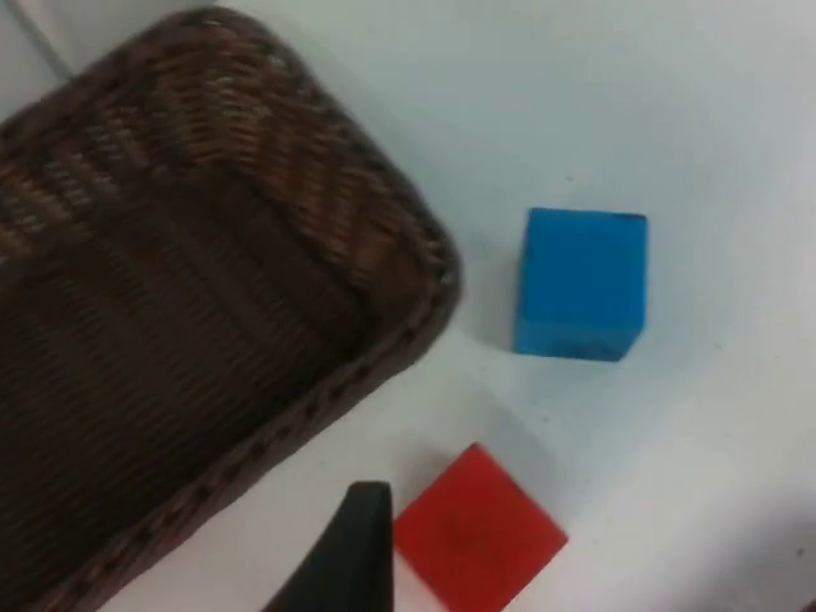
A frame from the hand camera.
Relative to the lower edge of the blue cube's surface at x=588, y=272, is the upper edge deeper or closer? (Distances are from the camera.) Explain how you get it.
Normal (right, down, forward): x=-0.09, y=-0.34, z=-0.94
Result: deeper
